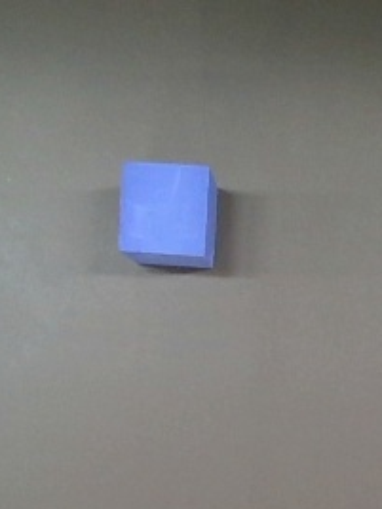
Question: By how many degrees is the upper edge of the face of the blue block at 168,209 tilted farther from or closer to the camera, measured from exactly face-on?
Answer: farther by 6°

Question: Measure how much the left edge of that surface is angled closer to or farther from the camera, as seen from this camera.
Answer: farther by 4°

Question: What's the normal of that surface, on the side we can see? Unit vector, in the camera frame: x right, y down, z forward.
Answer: x=-0.05, y=-0.04, z=-1.00

